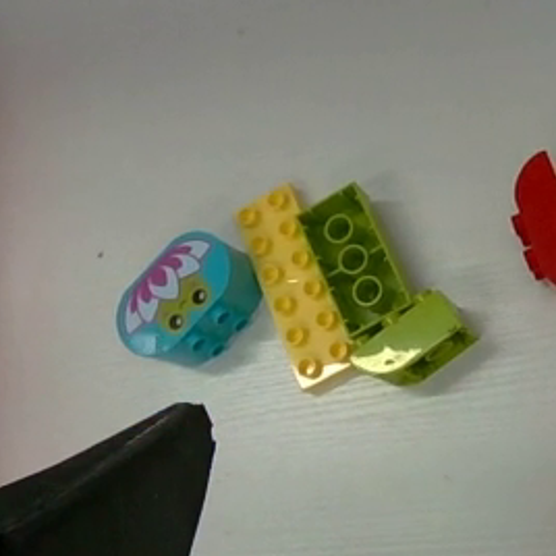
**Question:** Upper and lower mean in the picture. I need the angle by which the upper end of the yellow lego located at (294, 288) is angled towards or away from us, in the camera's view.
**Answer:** 23 degrees away.

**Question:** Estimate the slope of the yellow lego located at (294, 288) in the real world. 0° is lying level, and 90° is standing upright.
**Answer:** 0 degrees.

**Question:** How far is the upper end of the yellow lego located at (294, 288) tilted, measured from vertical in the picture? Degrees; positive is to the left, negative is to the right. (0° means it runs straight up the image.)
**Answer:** 22

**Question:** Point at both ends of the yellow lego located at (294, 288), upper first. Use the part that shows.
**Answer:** (256, 193) and (331, 382)

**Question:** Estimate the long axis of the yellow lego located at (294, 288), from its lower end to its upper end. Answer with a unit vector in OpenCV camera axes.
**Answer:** x=-0.32, y=-0.85, z=0.41

